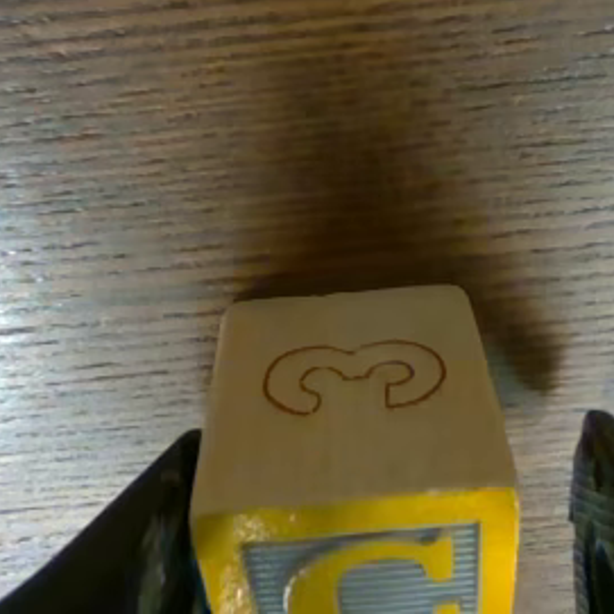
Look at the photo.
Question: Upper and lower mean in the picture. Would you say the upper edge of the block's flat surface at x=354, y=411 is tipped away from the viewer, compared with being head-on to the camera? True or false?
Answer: True

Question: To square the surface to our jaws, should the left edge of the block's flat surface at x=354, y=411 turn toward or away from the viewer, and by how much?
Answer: Turn it 3° toward the viewer

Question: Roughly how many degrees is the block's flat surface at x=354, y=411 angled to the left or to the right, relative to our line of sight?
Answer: 5° to the left

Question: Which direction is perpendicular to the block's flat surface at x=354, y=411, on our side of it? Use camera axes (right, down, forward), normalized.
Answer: x=-0.11, y=-0.70, z=-0.71

